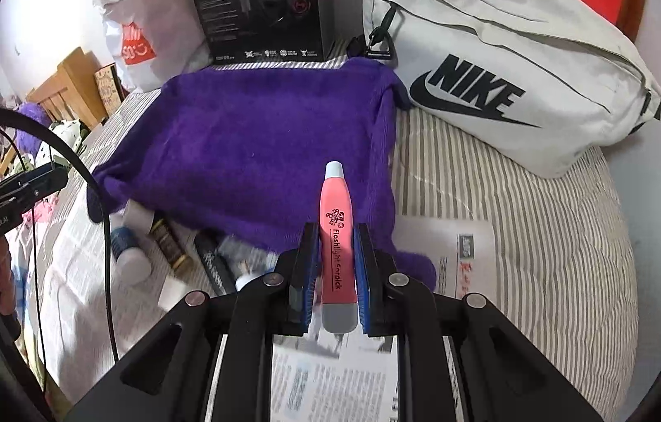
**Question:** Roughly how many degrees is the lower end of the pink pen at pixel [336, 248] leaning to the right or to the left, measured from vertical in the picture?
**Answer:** 2 degrees right.

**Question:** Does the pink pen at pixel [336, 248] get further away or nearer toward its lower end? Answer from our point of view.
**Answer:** Nearer.

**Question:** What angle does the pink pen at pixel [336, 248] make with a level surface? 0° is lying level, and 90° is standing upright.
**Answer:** 8 degrees.

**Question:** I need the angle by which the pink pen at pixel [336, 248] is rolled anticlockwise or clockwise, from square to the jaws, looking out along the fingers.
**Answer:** 3 degrees anticlockwise.

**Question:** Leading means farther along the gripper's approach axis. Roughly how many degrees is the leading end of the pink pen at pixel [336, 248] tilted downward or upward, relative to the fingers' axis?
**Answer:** 46 degrees up.

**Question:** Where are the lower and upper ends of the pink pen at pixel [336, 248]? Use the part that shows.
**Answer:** [340, 333] and [333, 161]

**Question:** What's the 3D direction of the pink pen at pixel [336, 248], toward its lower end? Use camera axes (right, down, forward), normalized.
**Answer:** [0.03, 0.95, -0.32]

